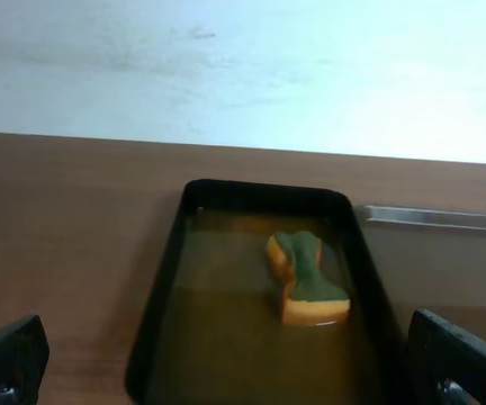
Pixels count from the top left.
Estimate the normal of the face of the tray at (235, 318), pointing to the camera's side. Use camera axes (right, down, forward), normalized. (0.07, -0.83, -0.55)
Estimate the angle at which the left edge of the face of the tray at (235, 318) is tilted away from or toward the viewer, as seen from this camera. 4° toward
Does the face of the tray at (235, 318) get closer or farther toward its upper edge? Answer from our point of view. Farther
